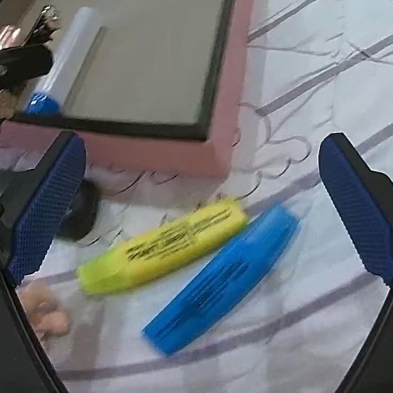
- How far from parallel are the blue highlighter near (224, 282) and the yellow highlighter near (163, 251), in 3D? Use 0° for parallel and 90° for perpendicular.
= 18°
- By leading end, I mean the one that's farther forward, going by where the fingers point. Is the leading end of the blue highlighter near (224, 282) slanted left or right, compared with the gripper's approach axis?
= Right
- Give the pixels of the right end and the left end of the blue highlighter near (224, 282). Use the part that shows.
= (289, 211) and (153, 345)
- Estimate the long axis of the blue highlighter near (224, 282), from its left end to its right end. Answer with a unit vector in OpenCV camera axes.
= (0.68, -0.73, 0.05)
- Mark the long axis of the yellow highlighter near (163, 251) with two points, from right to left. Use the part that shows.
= (242, 209) and (80, 285)
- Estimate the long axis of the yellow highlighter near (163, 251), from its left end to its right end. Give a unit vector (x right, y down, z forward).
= (0.87, -0.49, -0.03)
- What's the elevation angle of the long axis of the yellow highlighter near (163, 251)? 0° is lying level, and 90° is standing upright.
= 2°
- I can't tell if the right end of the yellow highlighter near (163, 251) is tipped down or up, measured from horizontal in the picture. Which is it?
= Up
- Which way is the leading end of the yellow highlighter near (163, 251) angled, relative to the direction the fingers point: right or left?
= Right
